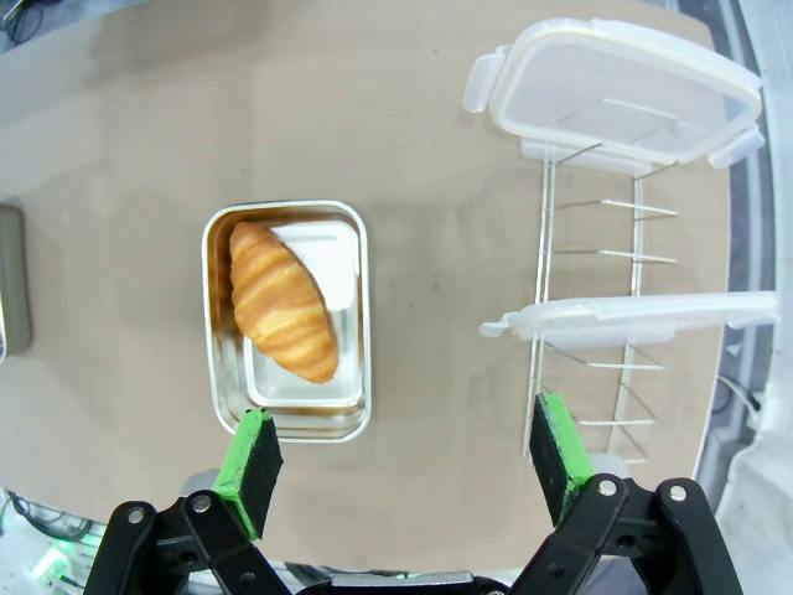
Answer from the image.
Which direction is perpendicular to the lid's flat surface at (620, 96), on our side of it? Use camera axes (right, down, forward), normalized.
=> x=-0.07, y=1.00, z=-0.06
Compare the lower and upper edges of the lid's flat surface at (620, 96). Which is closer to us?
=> Upper.
